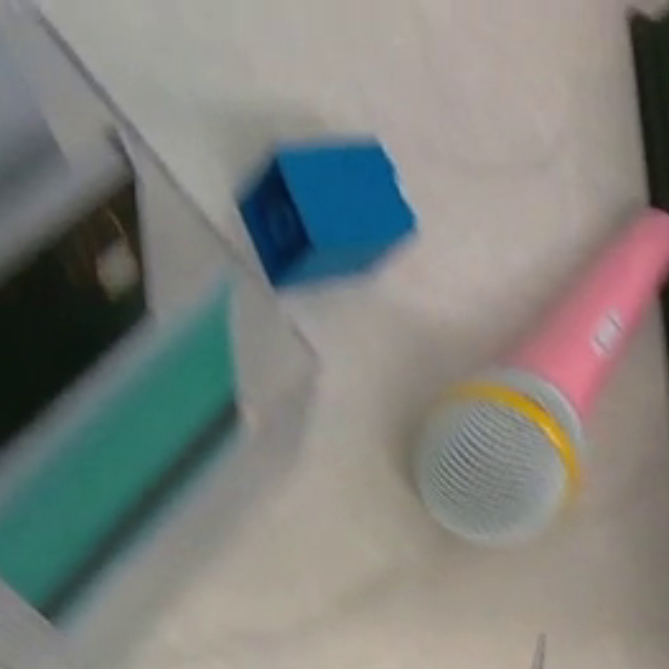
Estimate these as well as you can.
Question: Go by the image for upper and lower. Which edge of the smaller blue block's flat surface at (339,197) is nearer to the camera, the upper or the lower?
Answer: lower

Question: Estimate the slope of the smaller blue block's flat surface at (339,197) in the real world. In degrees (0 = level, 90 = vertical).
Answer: 2°

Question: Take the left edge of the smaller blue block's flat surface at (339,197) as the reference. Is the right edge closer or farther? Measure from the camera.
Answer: farther

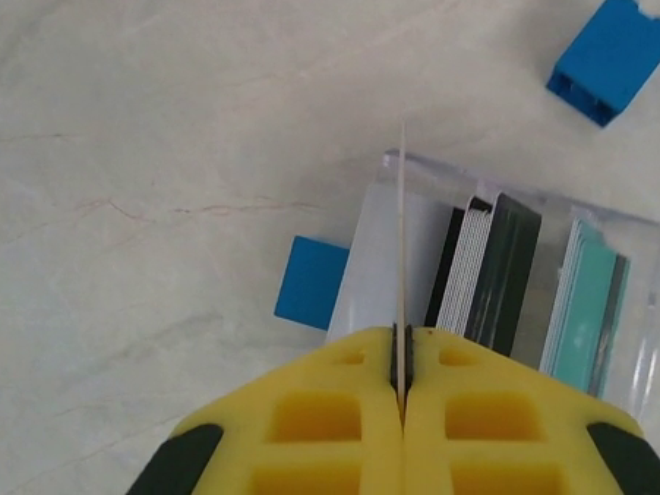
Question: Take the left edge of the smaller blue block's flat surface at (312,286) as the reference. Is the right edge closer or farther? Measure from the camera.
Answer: closer

